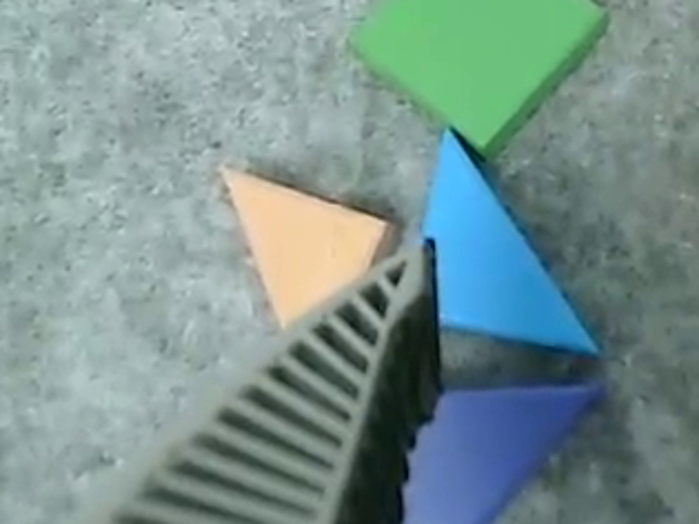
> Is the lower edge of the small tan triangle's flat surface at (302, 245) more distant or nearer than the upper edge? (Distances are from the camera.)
nearer
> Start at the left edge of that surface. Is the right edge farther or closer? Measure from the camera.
closer
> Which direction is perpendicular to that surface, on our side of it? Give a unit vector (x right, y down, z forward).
[-0.39, -0.12, -0.92]
